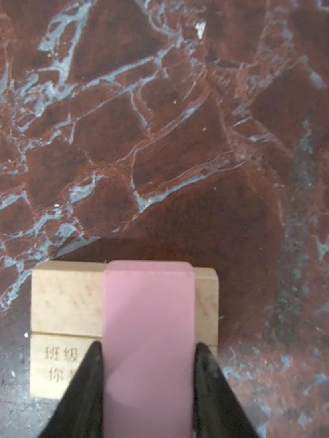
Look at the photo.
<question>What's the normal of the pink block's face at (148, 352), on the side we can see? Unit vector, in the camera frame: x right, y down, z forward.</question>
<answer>x=0.00, y=0.04, z=-1.00</answer>
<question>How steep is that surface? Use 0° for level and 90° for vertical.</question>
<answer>3°.</answer>
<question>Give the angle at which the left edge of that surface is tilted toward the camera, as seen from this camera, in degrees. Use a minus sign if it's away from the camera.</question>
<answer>-3</answer>
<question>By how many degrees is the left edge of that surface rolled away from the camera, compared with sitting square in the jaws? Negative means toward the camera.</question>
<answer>4</answer>
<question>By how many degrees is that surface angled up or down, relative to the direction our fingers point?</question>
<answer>28° up.</answer>
